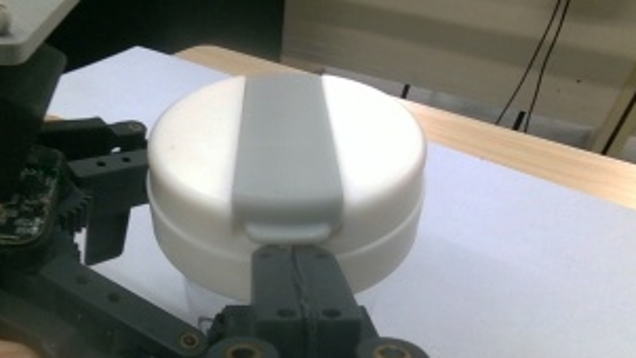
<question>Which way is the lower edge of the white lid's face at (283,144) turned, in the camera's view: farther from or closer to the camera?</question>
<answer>Closer.</answer>
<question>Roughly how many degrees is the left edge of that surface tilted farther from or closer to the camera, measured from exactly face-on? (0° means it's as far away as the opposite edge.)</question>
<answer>Closer by 2°.</answer>
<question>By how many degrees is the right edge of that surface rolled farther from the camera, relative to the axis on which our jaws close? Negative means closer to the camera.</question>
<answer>-2</answer>
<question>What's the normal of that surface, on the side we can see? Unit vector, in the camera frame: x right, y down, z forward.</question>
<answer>(0.07, -0.82, -0.57)</answer>
